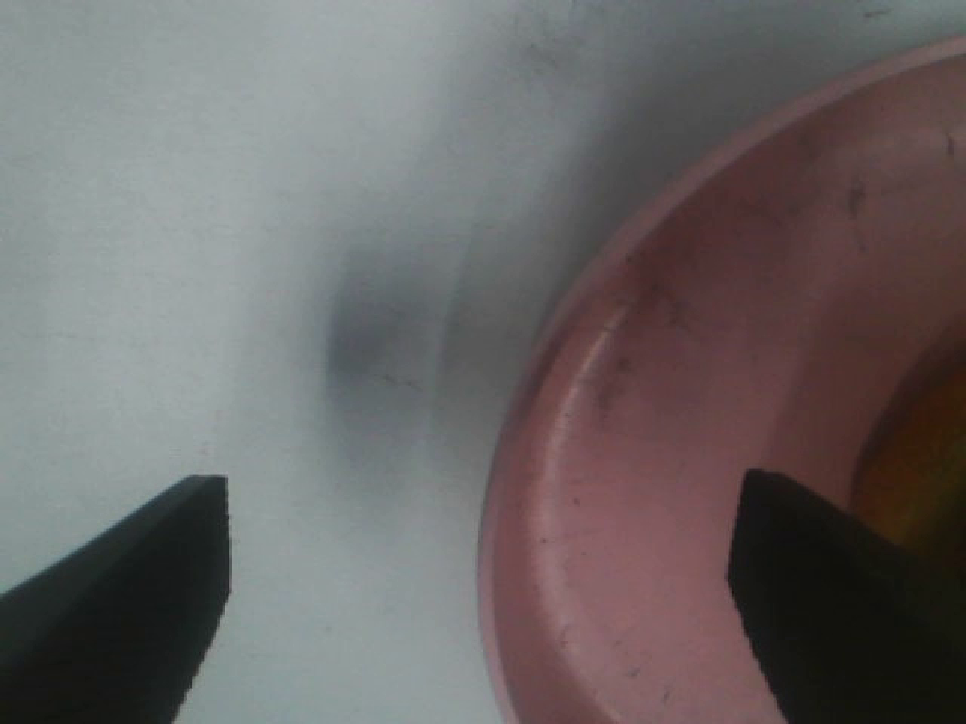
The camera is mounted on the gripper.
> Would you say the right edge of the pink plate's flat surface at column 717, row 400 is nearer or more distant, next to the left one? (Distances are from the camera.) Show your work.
Normal (right, down, forward): (0.10, 0.33, -0.94)
Result: More distant
